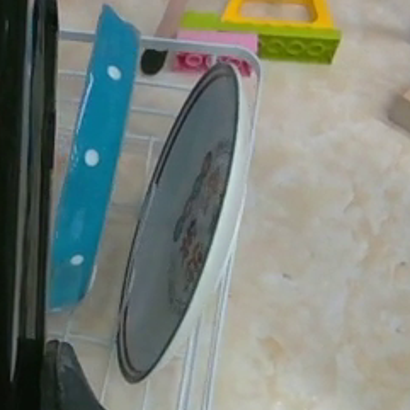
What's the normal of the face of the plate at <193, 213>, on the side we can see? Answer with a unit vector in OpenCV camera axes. x=-0.89, y=-0.29, z=-0.34
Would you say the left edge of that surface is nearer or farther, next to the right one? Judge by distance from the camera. farther
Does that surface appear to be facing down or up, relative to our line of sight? up
